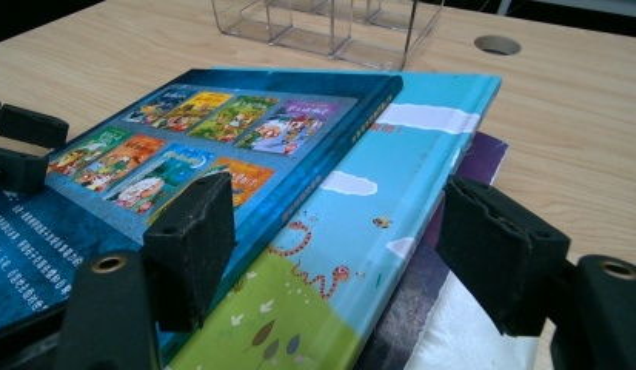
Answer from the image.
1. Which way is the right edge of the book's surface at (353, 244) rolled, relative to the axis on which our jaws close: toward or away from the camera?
Toward
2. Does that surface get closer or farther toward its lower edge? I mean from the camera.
Closer
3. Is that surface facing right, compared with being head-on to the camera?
No
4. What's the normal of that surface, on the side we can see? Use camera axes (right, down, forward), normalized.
x=-0.21, y=-0.73, z=-0.64
